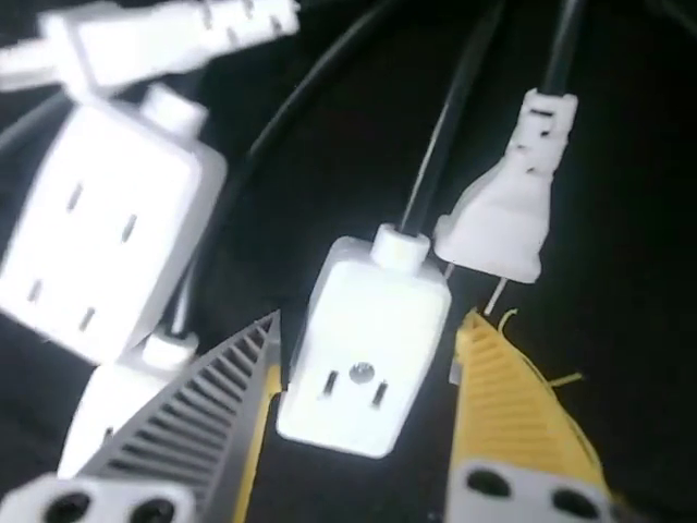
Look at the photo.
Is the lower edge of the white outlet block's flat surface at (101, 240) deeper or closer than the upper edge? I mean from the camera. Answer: Deeper.
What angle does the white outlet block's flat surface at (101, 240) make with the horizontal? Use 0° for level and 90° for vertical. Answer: 3°.
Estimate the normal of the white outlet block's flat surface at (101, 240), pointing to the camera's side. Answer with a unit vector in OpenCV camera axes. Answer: x=0.03, y=0.36, z=-0.93
